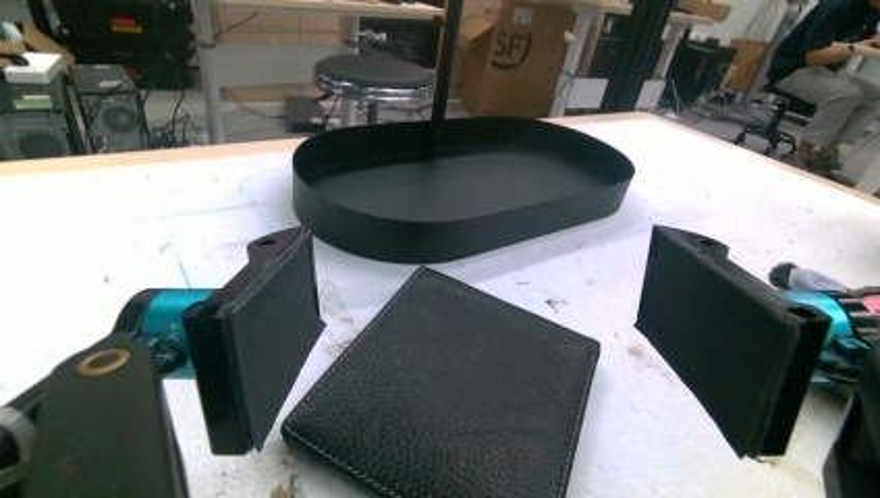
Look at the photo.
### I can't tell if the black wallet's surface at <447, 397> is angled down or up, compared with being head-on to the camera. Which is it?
Up.

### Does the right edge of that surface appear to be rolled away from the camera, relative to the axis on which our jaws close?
Yes.

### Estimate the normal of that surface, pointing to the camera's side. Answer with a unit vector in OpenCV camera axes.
x=0.15, y=-0.81, z=-0.57

